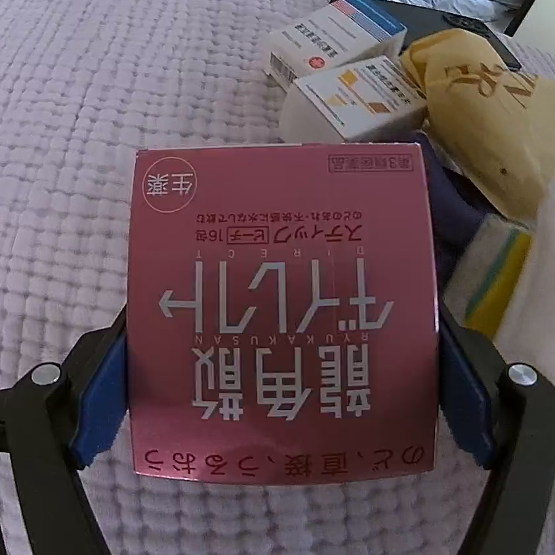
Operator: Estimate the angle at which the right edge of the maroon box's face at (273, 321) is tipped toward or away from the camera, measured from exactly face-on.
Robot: toward the camera by 1°
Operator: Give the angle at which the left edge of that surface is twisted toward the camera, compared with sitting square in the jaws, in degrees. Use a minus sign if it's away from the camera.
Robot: -1
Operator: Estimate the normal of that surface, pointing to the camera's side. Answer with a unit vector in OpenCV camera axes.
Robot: [-0.01, -0.07, -1.00]
